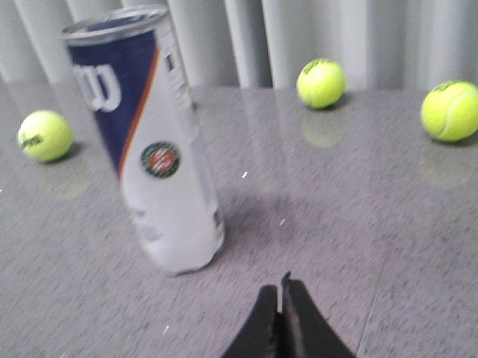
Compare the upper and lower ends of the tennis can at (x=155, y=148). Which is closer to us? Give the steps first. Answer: Ends: lower (x=196, y=269); upper (x=107, y=11)
Axis, upper to lower (right, down, forward): (0.17, 0.81, 0.57)
Result: The upper end.
